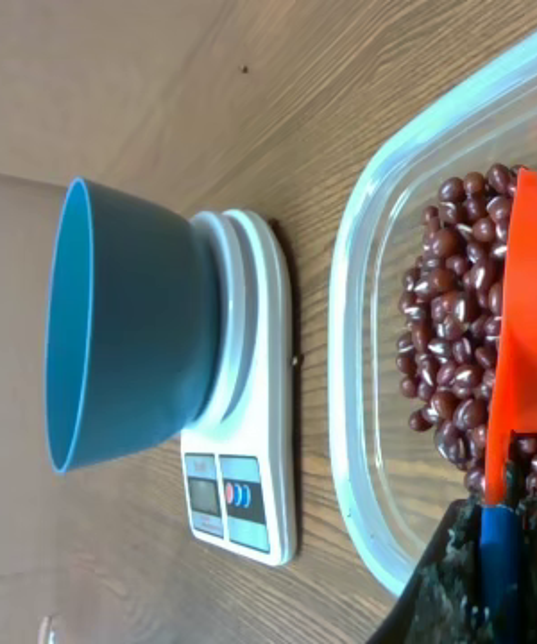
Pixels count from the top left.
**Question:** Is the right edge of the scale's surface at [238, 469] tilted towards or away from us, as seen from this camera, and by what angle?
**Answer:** 70° towards

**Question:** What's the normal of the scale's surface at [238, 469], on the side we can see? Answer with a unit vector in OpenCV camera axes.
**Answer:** (-0.92, 0.01, -0.40)

